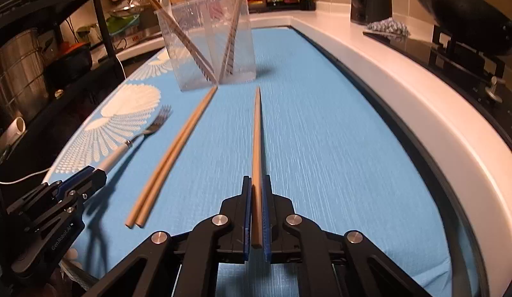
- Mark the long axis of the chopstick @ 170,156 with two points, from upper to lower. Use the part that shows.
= 216,86 and 131,229
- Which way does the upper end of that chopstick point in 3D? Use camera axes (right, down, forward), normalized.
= x=0.15, y=-0.69, z=0.71
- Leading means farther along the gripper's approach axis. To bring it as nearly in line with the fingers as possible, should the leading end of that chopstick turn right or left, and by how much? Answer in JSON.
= {"turn": "left", "degrees": 9}
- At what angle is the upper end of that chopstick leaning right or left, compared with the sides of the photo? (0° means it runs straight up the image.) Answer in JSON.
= {"direction": "right", "degrees": 31}
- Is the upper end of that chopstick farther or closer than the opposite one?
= Farther.
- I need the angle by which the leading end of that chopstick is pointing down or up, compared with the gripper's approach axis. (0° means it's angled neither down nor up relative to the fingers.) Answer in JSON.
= {"direction": "up", "degrees": 25}
